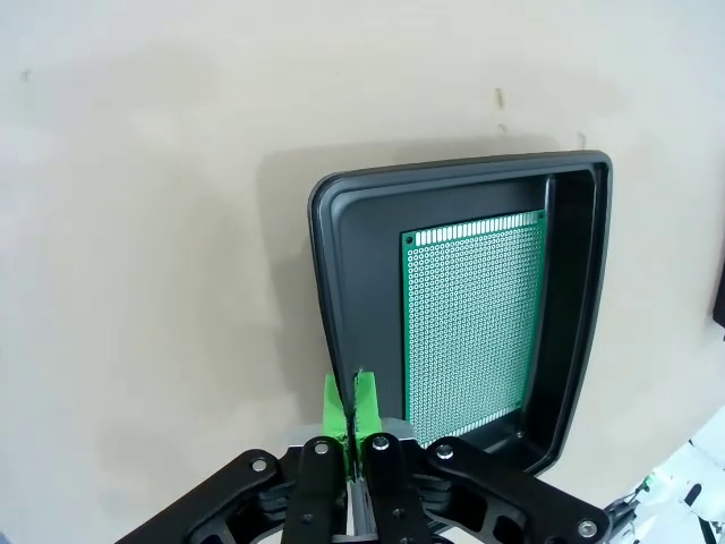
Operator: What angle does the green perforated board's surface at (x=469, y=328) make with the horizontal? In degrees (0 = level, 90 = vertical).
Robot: 2°.
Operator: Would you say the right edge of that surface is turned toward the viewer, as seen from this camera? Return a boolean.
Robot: False
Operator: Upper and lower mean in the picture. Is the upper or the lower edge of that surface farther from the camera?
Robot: The lower edge.
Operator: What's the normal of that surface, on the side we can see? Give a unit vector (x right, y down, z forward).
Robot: x=0.36, y=0.32, z=-0.88
